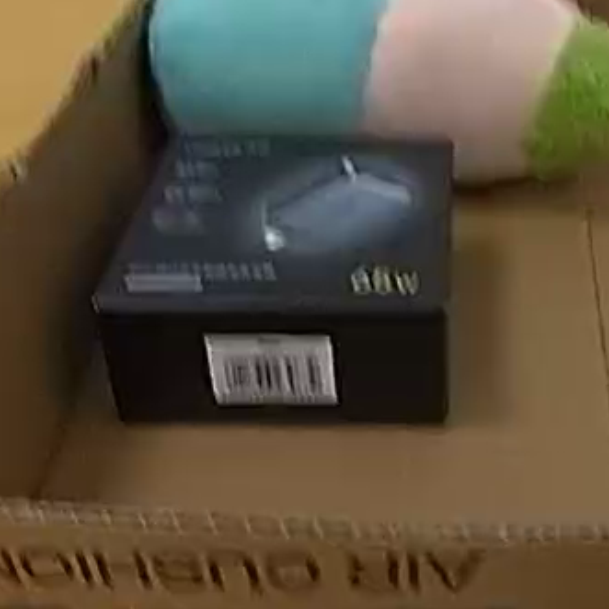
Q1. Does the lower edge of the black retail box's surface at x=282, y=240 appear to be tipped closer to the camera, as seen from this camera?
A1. yes

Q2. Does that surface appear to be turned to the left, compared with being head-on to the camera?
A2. yes

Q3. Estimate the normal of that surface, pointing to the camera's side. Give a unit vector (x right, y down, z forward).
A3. x=-0.08, y=-0.81, z=-0.59

